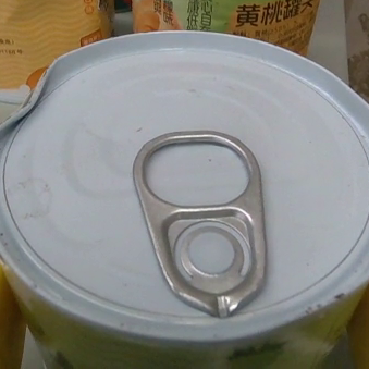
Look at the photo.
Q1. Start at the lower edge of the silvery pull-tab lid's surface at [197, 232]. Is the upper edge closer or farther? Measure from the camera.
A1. farther

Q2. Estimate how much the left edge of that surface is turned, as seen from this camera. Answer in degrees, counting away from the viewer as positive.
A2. -2

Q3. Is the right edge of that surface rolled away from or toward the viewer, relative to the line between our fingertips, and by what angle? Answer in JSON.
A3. {"direction": "away", "degrees": 1}

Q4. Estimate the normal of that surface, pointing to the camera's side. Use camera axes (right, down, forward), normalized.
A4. [0.01, -0.65, -0.76]

